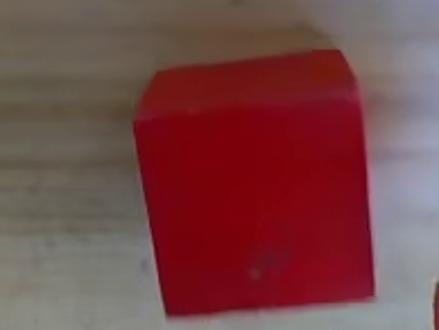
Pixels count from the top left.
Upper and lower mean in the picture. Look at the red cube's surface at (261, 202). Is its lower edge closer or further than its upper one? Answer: Further
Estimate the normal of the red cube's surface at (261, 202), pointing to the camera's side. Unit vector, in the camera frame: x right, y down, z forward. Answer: [-0.03, 0.29, -0.96]
